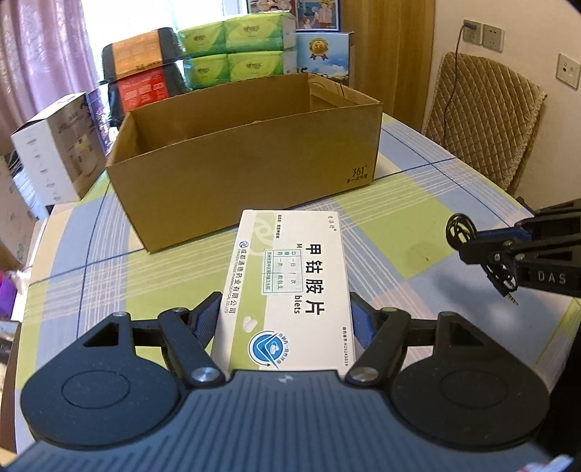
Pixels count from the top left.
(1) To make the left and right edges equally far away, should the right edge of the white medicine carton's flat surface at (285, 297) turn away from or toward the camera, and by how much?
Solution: Turn it 1° away from the camera.
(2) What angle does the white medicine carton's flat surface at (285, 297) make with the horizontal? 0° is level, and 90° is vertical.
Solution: 2°.
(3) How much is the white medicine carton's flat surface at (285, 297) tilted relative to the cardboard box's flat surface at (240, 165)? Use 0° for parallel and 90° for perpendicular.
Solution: 89°.
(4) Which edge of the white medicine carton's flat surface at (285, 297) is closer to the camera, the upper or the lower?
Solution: Lower.
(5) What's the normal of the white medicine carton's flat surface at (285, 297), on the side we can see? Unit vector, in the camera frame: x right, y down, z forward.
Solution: [-0.01, -0.71, -0.70]
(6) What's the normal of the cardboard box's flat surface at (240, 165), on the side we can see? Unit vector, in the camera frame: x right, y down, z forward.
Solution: [0.40, 0.65, -0.64]
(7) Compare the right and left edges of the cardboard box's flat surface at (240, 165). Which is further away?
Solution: Right.
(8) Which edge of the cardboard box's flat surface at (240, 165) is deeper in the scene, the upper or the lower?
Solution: Lower.
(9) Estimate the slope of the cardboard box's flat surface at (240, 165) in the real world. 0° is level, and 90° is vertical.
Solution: 89°.
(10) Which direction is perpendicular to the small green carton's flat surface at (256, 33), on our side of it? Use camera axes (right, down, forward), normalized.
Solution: [-0.30, 0.67, -0.68]
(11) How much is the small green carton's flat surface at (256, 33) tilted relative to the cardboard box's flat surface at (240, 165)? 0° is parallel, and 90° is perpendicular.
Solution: 41°.
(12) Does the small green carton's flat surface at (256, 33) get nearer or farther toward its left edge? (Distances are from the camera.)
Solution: Farther.
